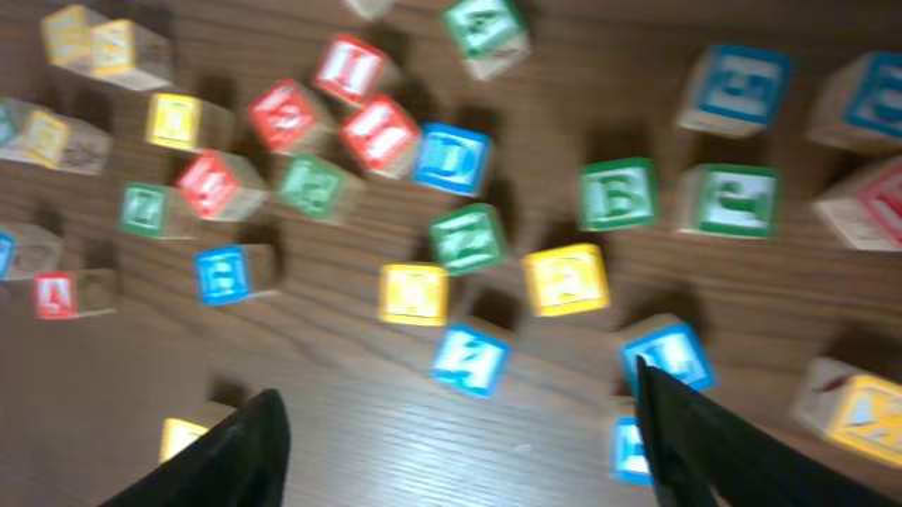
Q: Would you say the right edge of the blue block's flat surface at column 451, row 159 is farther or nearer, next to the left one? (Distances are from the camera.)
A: nearer
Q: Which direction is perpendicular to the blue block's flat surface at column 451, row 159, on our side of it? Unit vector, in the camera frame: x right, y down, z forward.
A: (-0.23, 0.02, -0.97)
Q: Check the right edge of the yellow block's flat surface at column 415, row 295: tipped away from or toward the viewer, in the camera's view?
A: toward
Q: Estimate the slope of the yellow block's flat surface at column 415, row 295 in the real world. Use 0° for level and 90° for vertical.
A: 1°
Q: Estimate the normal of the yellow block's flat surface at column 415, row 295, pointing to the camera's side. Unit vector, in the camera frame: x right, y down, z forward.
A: (-0.23, 0.04, -0.97)
